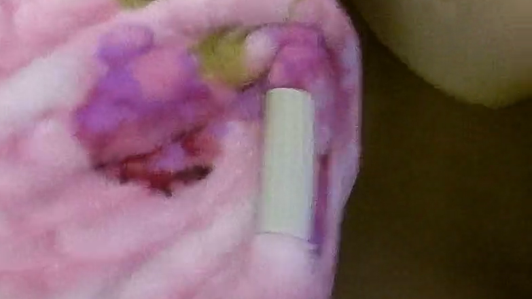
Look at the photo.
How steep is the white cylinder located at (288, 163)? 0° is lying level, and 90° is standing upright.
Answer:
1 degree
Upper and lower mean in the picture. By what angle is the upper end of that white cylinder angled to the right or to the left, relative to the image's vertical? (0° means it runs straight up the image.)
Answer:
1 degree right
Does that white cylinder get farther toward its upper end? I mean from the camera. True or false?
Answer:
True
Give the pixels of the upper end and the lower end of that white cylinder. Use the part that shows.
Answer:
(286, 87) and (285, 238)
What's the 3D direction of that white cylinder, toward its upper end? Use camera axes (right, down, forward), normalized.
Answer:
(0.06, -0.95, 0.30)
